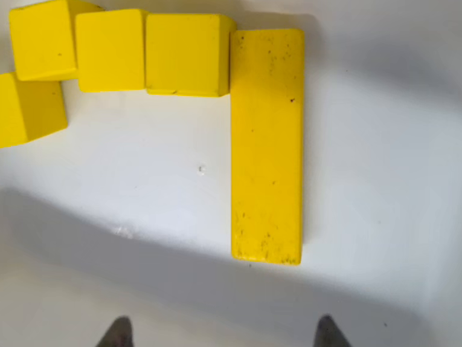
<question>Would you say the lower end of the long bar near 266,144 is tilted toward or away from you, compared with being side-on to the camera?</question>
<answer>Away from me</answer>
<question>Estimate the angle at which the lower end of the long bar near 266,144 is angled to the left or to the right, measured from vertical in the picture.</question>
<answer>1 degree to the left</answer>
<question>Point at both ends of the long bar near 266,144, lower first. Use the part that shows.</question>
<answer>264,263 and 269,29</answer>
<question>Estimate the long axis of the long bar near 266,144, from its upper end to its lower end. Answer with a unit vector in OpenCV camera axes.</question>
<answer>x=-0.02, y=0.97, z=0.24</answer>
